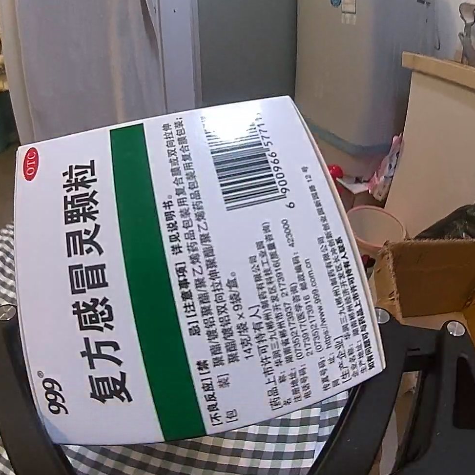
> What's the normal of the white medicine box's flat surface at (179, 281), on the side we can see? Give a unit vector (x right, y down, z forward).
[0.15, -0.19, -0.97]
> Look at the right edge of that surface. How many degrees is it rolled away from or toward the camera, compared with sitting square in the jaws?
1° away
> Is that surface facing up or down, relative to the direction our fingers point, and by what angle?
39° up
